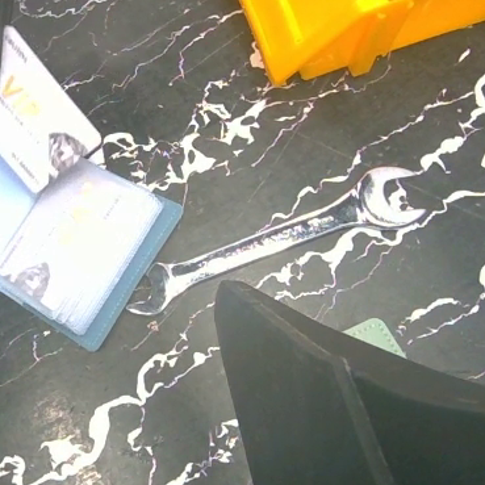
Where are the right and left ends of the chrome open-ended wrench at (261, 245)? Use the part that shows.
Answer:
(419, 184) and (123, 298)
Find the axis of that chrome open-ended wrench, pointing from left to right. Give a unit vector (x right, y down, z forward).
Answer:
x=0.91, y=-0.38, z=0.16
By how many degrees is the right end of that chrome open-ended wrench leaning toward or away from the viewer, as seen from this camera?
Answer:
Away by 11°
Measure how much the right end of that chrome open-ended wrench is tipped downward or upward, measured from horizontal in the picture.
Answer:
Up by 21°
